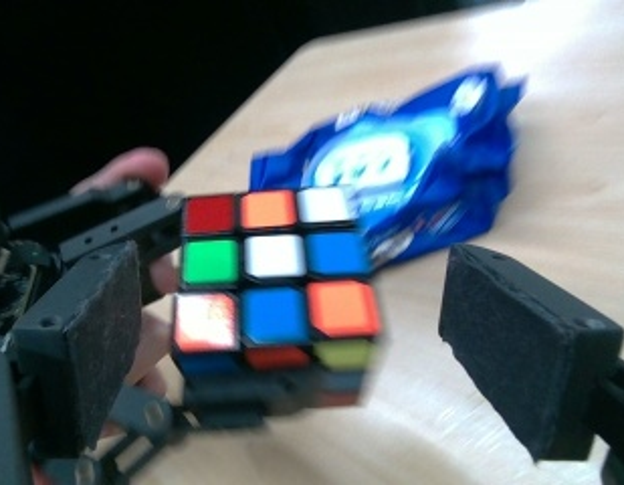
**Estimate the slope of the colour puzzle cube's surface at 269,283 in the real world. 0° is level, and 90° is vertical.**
27°.

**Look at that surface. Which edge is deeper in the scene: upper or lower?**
The upper edge.

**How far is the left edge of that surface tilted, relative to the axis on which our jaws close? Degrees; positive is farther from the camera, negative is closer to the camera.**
3

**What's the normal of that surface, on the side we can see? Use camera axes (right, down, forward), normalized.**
x=0.05, y=-0.62, z=-0.78

